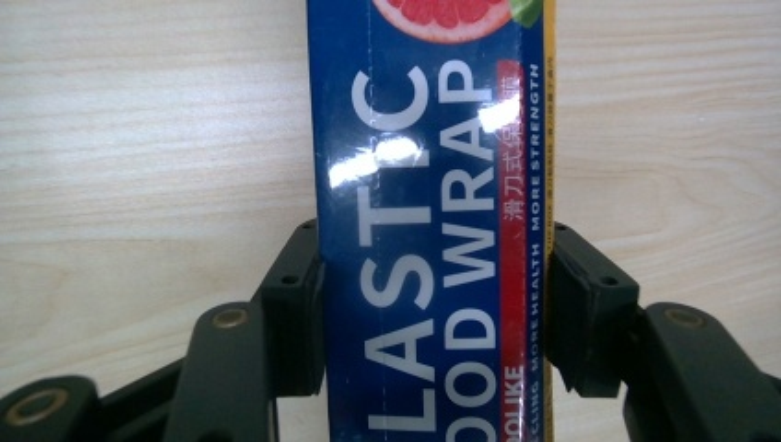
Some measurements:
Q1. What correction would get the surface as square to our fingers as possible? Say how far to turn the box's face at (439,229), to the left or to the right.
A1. turn it right by 4 deg

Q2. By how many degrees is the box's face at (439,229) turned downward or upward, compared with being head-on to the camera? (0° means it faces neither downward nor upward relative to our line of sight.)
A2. down by 6 deg

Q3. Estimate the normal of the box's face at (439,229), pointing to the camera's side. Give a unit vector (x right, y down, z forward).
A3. [-0.06, 0.08, -0.99]

